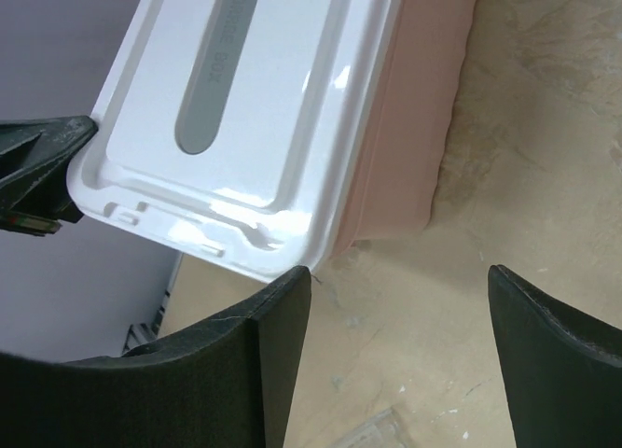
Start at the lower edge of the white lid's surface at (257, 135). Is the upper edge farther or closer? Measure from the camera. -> farther
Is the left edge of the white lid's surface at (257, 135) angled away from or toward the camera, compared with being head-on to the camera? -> away
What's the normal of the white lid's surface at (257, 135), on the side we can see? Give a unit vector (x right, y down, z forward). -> (-0.47, -0.20, -0.86)
